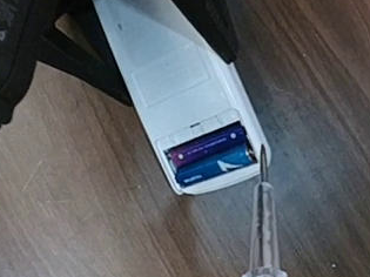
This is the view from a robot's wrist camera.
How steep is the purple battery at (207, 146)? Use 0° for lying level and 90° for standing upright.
29°
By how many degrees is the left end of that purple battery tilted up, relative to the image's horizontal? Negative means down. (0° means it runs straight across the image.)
-22
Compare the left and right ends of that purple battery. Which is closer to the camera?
the right end
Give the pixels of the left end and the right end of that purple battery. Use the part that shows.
(169, 161) and (245, 130)
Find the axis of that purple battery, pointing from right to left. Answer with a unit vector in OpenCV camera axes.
(-0.82, 0.35, 0.45)
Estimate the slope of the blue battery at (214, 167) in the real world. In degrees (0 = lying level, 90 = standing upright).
29°
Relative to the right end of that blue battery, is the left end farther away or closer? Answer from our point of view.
farther away
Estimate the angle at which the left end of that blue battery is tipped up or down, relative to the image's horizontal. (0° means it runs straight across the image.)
19° down
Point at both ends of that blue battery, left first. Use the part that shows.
(176, 180) and (252, 153)
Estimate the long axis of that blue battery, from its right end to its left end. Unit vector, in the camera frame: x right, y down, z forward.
(-0.83, 0.33, 0.45)
